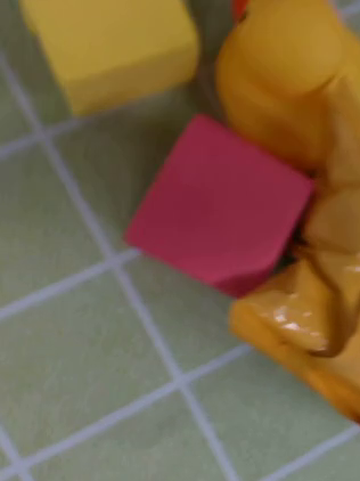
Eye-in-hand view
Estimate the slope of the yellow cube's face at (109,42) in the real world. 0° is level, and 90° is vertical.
1 degree
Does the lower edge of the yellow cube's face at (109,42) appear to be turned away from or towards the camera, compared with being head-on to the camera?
towards the camera
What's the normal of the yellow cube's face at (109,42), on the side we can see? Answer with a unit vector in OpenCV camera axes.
[0.04, -0.08, -1.00]
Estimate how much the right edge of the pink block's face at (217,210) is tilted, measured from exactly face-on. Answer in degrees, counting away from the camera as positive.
3
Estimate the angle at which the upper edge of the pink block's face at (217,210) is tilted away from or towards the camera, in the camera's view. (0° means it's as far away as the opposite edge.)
away from the camera by 5 degrees
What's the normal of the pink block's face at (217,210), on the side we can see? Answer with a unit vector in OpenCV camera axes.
[0.00, -0.05, -1.00]
